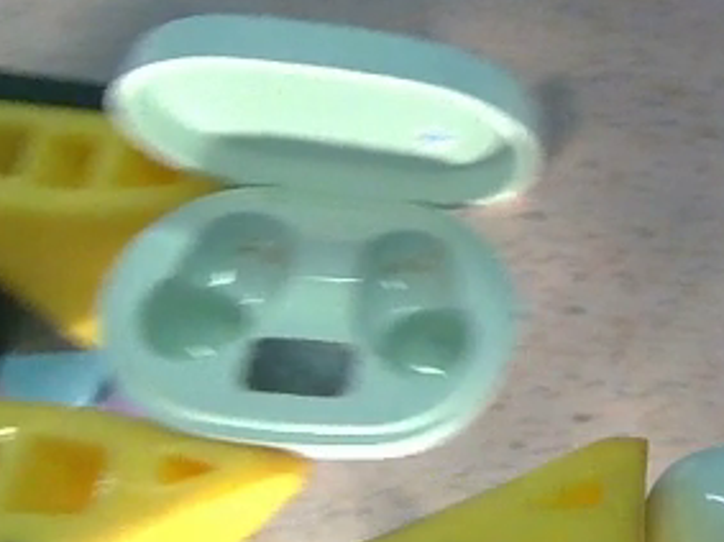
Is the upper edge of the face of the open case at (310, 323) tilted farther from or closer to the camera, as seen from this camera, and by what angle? farther by 23 degrees
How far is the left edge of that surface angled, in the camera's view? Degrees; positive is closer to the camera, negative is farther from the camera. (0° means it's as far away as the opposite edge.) -8
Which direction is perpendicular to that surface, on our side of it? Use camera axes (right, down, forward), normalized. x=-0.09, y=-0.42, z=-0.90
